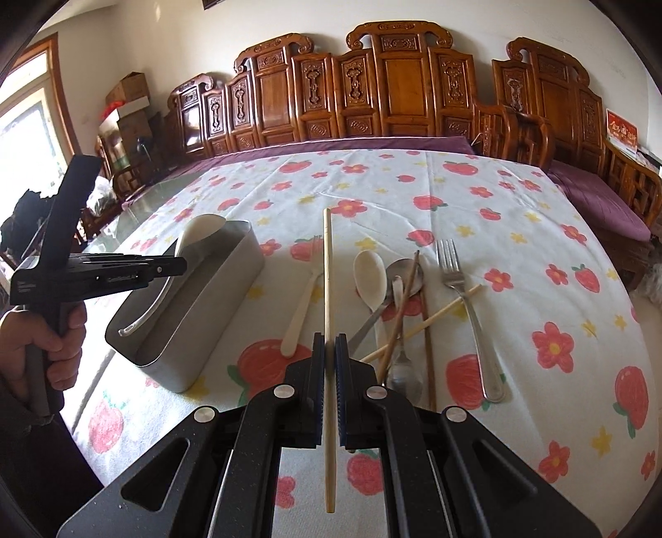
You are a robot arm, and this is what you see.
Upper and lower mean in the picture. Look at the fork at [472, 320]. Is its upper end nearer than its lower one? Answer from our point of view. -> No.
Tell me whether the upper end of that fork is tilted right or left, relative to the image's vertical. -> Left.
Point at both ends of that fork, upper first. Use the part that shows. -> [437, 242] and [498, 401]
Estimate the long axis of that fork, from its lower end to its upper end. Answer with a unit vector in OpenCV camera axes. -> (0.00, -0.68, 0.73)
